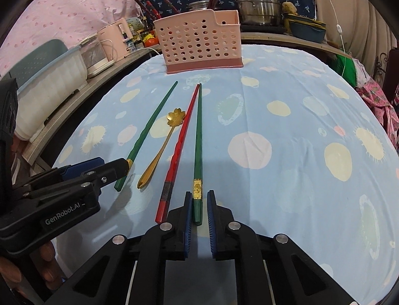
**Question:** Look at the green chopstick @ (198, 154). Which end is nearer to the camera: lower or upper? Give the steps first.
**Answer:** Ends: upper (200, 83); lower (197, 226)
Axis, lower to upper (right, down, forward): x=0.01, y=-0.75, z=0.66
Result: the lower end

